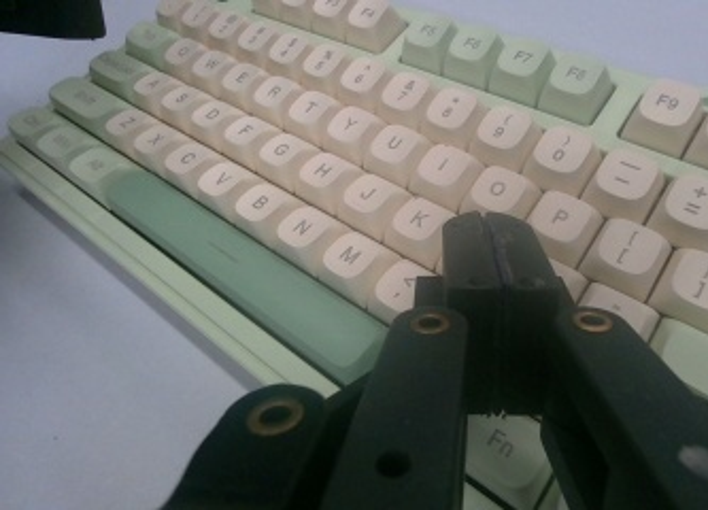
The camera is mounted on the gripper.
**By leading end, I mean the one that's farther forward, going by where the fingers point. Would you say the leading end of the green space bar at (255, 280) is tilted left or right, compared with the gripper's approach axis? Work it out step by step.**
Ends: left (118, 179); right (371, 365)
Axis, right to left (right, down, forward): x=-0.71, y=-0.45, z=0.54
Fingers: x=0.19, y=-0.31, z=0.93
Result: left

